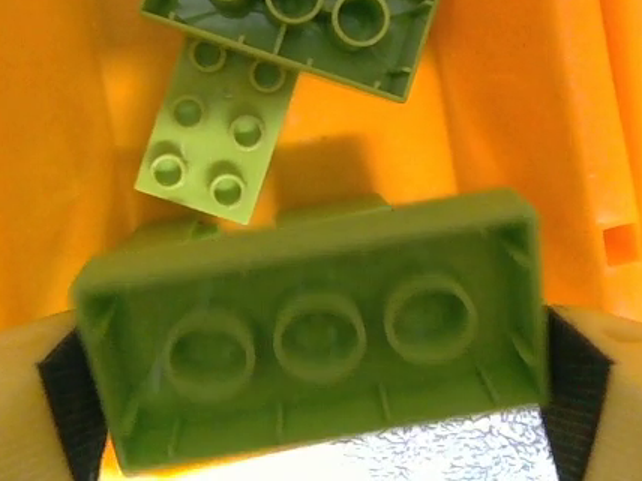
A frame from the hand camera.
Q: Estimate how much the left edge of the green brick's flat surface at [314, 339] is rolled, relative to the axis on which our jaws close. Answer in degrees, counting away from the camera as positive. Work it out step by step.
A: Normal (right, down, forward): x=0.06, y=0.47, z=-0.88
Line between the fingertips: x=1.00, y=-0.02, z=0.00
Result: -3
